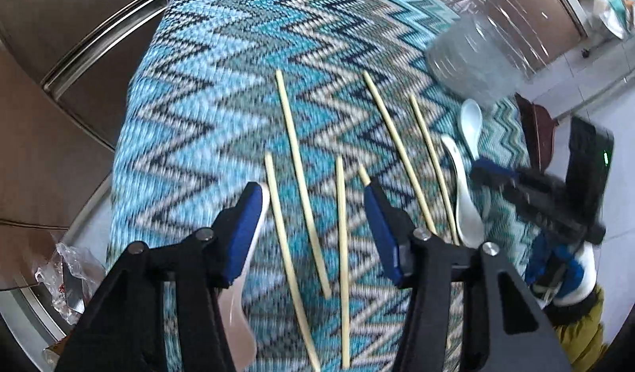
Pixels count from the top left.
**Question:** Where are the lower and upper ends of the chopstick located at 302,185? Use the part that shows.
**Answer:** 328,298 and 279,69

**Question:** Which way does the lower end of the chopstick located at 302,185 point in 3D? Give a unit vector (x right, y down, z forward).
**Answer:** (0.21, 0.98, -0.04)

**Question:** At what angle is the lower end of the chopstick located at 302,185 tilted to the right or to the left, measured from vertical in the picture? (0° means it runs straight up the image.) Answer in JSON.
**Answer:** {"direction": "right", "degrees": 12}

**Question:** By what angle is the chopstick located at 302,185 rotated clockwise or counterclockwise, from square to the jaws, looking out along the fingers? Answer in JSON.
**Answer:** {"direction": "CCW", "degrees": 15}

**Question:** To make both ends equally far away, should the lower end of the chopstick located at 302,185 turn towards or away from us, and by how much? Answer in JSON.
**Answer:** {"turn": "away", "degrees": 4}

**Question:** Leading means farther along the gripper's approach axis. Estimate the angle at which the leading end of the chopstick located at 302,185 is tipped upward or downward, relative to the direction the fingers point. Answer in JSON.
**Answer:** {"direction": "up", "degrees": 57}

